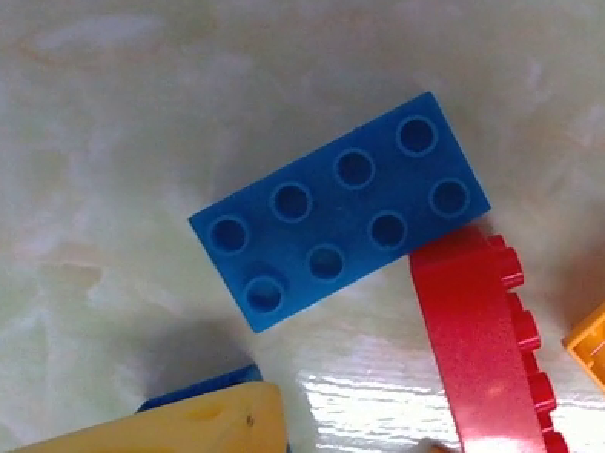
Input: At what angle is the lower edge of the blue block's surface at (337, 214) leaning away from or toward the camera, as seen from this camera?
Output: away by 7°
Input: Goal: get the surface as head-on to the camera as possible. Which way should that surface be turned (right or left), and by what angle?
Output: turn it right by 5°
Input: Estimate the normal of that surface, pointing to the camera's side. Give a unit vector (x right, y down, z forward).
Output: (-0.13, 0.15, -0.98)
